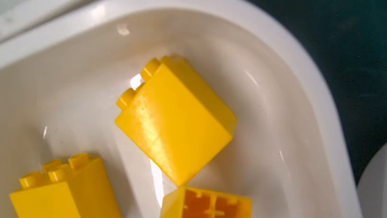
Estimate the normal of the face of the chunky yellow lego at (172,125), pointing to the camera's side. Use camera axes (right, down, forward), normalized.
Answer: (-0.17, 0.17, -0.97)
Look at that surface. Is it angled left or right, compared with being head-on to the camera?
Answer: Left
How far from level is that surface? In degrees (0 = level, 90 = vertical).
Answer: 1 degree
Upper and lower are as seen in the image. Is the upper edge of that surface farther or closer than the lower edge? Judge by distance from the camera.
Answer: Closer
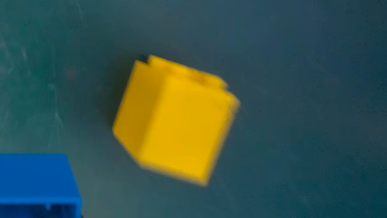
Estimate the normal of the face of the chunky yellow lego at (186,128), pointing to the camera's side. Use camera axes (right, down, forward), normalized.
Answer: (0.51, 0.27, -0.82)
